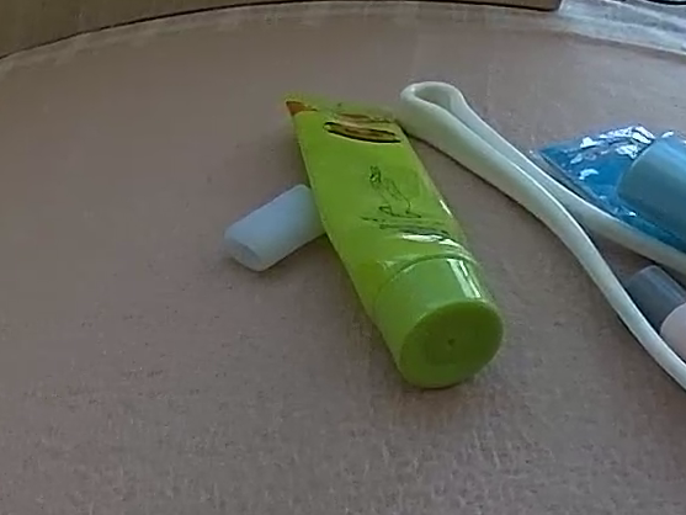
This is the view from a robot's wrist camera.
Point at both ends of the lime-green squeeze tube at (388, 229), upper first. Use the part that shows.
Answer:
(316, 82) and (467, 378)
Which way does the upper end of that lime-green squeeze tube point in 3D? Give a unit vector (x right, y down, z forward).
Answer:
x=-0.24, y=-0.53, z=0.82
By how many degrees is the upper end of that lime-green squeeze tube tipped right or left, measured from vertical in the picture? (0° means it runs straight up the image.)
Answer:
Left by 27°.
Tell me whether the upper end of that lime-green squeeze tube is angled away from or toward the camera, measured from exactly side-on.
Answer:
Away.
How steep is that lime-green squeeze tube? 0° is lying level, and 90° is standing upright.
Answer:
3°.
